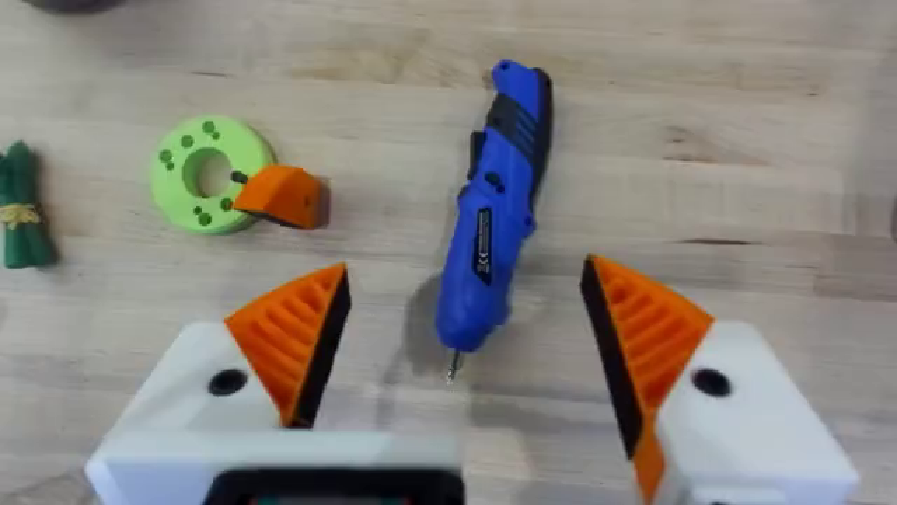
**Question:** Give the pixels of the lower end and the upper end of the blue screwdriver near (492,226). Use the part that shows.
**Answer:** (449,382) and (535,66)

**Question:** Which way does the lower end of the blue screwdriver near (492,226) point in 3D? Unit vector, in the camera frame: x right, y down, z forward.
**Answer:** [-0.27, 0.96, -0.10]

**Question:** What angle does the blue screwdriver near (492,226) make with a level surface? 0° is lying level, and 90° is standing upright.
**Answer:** 3 degrees.

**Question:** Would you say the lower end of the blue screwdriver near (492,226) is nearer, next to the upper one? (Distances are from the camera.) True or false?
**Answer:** True.

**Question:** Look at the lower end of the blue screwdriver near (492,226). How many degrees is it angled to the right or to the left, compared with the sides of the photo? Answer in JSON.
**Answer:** {"direction": "left", "degrees": 15}

